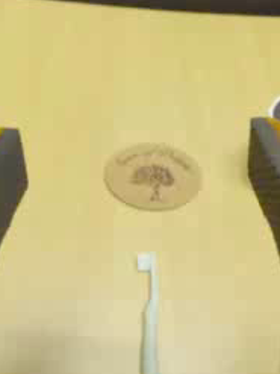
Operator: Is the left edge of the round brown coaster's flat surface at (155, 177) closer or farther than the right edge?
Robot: closer
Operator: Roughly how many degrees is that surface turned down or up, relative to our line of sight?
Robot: up by 31 degrees
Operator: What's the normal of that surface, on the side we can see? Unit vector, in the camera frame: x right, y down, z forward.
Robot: x=0.11, y=-0.49, z=-0.86
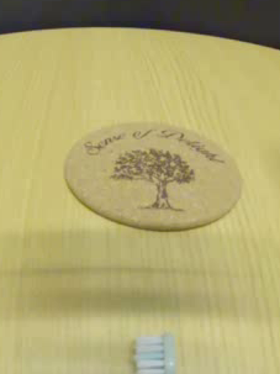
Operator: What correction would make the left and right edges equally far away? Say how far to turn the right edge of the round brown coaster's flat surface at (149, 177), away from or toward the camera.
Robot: turn it toward the camera by 8 degrees
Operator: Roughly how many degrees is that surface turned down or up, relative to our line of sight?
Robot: up by 45 degrees
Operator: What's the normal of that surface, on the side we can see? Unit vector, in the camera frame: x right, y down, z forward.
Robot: x=0.08, y=-0.69, z=-0.72
